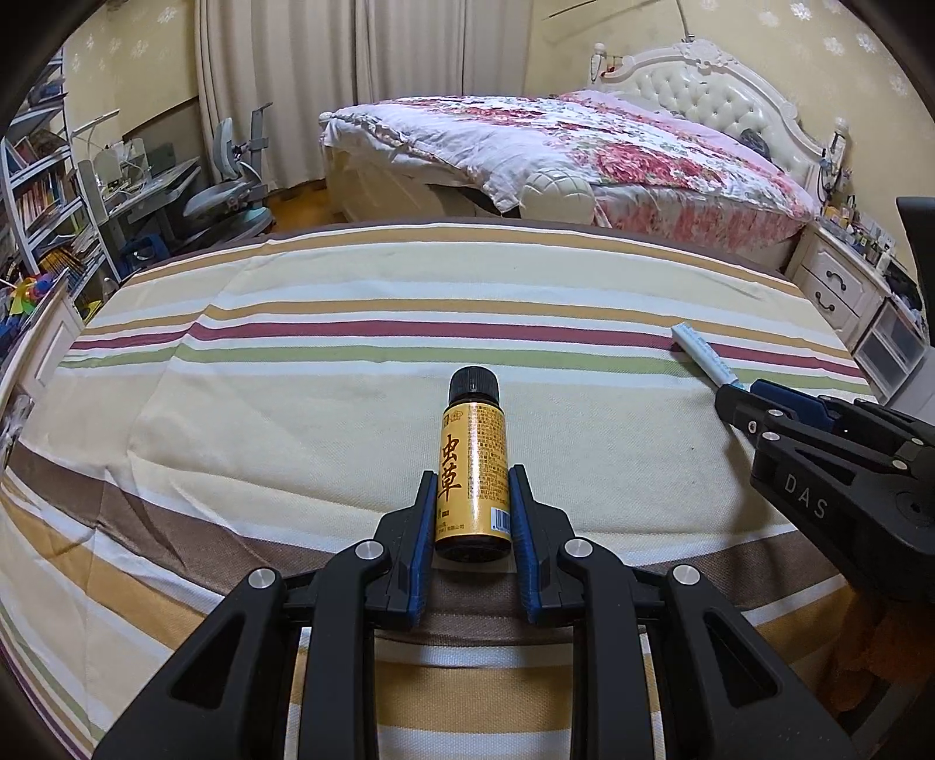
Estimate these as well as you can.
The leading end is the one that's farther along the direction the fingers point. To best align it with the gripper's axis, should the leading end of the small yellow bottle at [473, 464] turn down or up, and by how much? Turn it 34° down.
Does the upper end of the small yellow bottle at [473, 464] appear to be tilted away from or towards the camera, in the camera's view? Away from the camera.
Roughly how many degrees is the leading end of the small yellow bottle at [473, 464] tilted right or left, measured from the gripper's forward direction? 1° right.
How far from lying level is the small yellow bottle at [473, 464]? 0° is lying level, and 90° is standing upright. 2°.
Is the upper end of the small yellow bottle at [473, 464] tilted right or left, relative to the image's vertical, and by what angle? 0°.
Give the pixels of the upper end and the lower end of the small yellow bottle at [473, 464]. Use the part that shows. [473, 365] and [472, 562]
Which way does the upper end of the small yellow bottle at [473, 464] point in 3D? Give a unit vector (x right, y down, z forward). [0.02, -0.74, 0.68]
